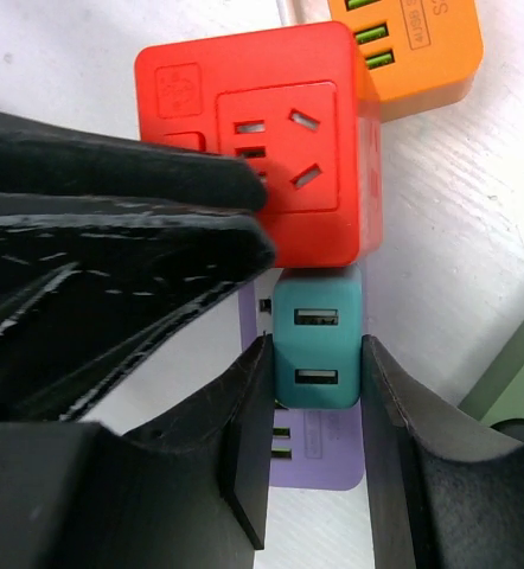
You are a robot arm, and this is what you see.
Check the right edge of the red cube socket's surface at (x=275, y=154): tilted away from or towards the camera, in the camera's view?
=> Towards
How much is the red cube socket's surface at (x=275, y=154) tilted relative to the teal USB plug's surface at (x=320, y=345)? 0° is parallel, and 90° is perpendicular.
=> 6°
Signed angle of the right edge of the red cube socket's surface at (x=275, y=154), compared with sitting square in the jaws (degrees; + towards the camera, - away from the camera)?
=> 11
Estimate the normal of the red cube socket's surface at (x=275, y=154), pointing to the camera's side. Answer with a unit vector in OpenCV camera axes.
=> x=-0.32, y=0.13, z=-0.94
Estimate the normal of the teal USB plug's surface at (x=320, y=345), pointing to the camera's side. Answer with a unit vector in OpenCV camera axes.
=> x=-0.23, y=0.15, z=-0.96
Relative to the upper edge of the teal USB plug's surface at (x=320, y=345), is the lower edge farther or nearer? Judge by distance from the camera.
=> Farther
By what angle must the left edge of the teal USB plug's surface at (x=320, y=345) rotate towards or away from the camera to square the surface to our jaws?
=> Turn it towards the camera by 6°
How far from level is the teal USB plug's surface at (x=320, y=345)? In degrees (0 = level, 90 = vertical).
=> 5°
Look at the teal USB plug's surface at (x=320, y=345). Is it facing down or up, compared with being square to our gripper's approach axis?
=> Up
